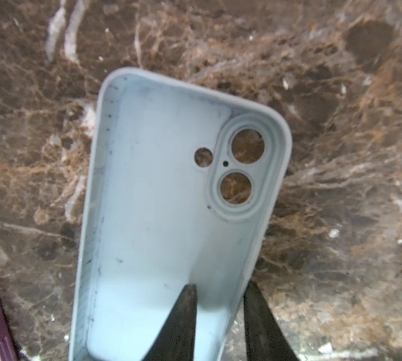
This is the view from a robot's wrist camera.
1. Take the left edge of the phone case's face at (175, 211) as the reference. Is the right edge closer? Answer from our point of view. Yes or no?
yes
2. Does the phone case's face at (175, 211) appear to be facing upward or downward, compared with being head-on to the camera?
downward
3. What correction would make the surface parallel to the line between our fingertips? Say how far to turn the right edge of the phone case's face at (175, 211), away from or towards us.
turn it 4° away from us
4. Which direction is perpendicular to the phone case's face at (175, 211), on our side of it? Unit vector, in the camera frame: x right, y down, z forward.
(-0.16, 0.23, -0.96)
